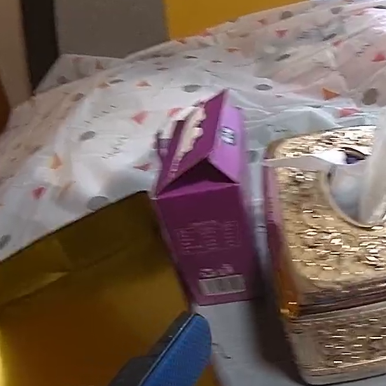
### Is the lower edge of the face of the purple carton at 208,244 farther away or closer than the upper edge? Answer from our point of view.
Farther away

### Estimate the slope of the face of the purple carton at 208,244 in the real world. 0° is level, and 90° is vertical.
89°

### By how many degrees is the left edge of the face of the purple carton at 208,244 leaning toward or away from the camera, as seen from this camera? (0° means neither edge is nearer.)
2° away

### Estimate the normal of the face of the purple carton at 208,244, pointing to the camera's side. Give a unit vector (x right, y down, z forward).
[-0.07, 0.59, -0.80]

